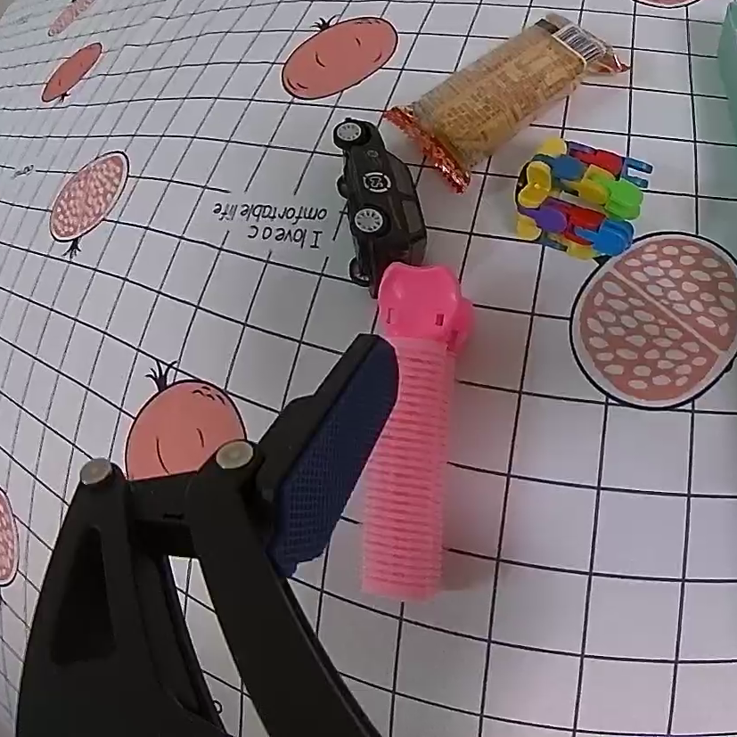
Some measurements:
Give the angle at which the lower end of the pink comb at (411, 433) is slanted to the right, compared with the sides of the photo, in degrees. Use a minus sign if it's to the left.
-6
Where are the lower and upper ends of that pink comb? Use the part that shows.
(399, 598) and (434, 265)
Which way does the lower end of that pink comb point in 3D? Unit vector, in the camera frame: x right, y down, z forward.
(-0.18, 0.96, -0.19)
